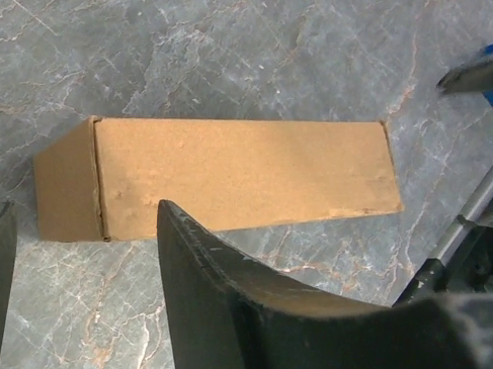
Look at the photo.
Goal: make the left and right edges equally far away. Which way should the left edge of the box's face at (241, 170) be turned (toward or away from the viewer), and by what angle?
turn it 40 degrees away from the viewer

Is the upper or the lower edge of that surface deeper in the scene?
upper

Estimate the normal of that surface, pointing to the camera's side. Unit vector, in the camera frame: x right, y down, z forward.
[0.64, -0.16, -0.75]

